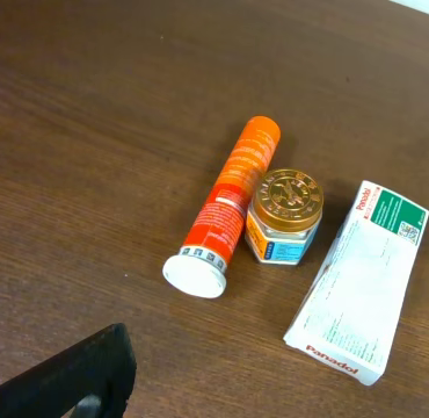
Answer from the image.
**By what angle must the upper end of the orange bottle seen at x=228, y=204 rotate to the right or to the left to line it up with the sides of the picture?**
turn it 25 degrees to the left

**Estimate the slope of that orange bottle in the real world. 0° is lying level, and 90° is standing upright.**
2 degrees

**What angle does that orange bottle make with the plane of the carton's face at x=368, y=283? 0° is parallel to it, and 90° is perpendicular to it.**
4 degrees

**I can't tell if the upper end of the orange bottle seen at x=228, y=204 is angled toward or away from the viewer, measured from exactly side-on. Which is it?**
away from the viewer

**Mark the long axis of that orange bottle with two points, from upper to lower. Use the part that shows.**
x=268, y=118 and x=187, y=293

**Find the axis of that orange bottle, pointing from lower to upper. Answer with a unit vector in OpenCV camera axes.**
[0.34, -0.73, 0.59]

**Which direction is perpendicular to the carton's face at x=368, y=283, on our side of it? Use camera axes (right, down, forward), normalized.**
[-0.01, -0.58, -0.82]

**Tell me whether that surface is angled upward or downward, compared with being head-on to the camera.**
upward

